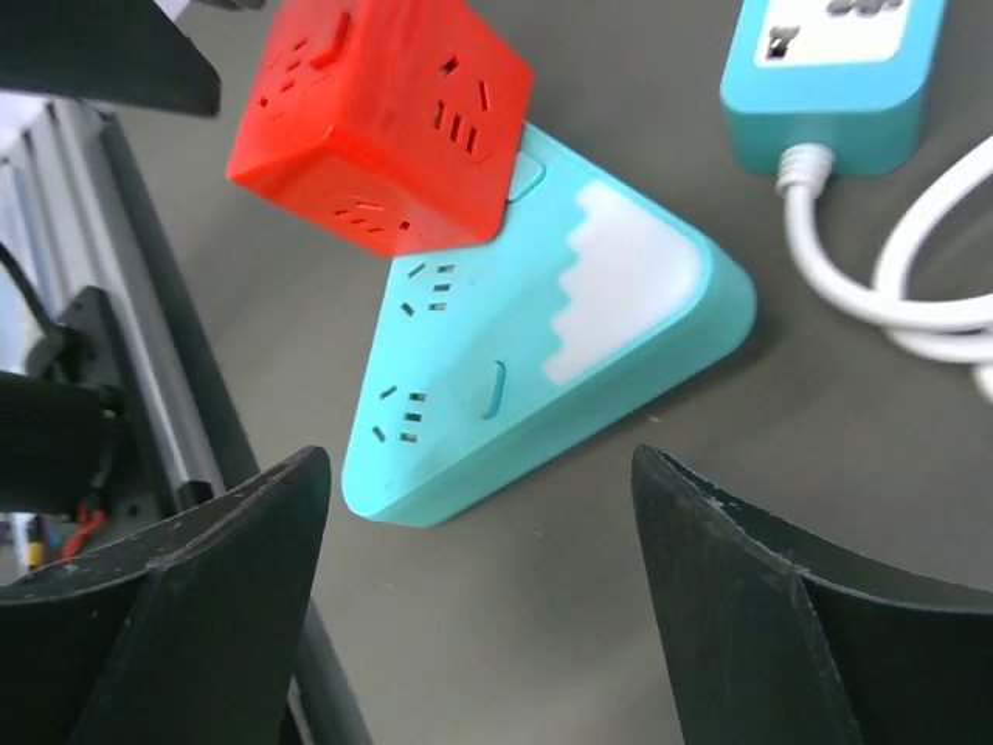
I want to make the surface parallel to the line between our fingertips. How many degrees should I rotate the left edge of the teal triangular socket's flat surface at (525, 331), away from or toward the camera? Turn it toward the camera by 40°.
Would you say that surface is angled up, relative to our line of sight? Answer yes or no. Yes.
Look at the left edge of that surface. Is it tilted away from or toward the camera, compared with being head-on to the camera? Away from the camera.
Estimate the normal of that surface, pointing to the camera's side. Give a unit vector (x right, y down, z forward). (-0.64, -0.25, -0.73)
